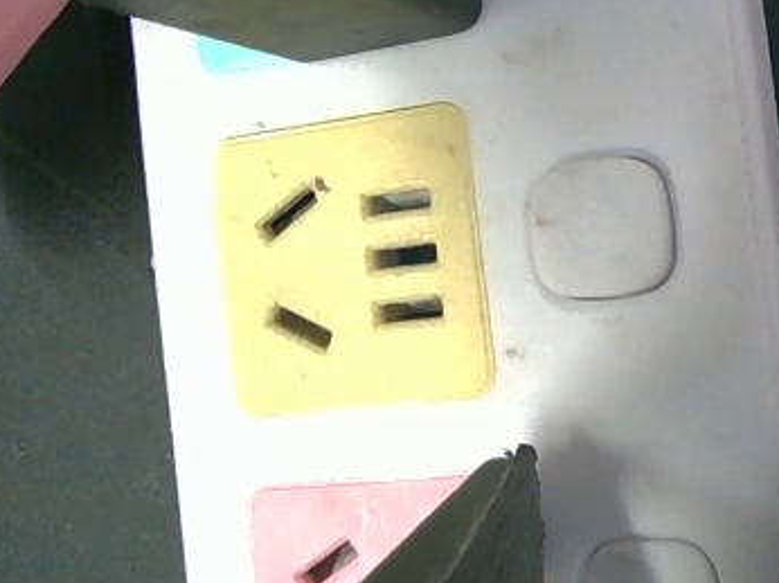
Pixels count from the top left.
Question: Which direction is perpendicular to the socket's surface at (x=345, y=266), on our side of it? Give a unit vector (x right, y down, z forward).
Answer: [-0.47, 0.08, -0.88]

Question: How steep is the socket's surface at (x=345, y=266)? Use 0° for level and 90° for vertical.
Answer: 0°

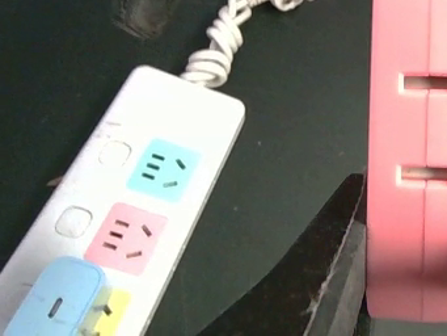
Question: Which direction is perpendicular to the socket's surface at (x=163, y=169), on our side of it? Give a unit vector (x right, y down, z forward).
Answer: [0.04, -0.26, -0.96]

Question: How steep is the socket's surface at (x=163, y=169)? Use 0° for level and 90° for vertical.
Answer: 3°

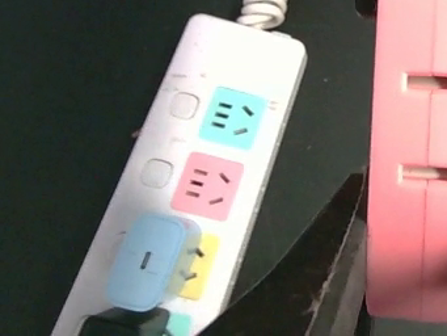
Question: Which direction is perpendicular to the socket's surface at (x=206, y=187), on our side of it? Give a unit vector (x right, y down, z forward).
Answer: [-0.16, -0.11, -0.98]

